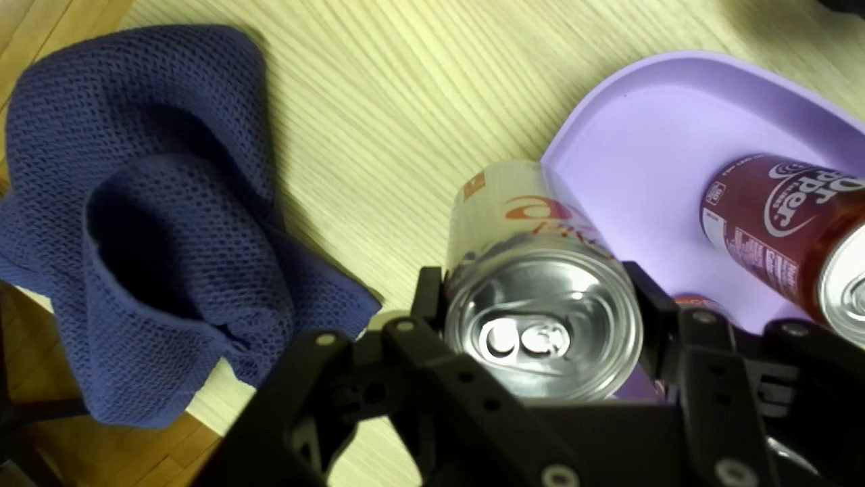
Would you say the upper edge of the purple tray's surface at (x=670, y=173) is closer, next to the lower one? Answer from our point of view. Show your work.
Normal (right, down, forward): [-0.11, 0.32, -0.94]
Result: Yes.
